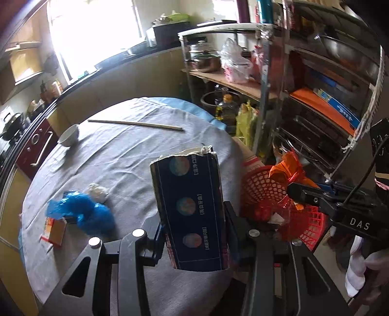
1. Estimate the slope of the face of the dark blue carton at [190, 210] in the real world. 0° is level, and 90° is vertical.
42 deg
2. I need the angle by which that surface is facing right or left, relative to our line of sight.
Left by 3 deg
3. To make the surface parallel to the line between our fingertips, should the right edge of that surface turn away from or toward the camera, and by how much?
Turn it away from the camera by 3 deg
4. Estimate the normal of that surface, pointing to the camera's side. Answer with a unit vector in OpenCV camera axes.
[-0.03, -0.01, -1.00]
